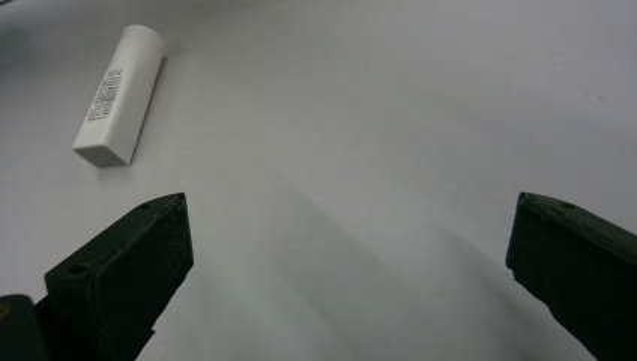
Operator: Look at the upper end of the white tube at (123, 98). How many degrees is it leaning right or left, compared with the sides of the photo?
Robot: right by 20 degrees
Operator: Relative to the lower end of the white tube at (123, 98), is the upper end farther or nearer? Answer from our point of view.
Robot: farther
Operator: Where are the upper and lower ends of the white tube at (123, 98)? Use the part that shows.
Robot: (148, 29) and (99, 166)
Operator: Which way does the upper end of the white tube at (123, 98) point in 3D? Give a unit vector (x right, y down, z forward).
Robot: (-0.02, -0.88, 0.48)
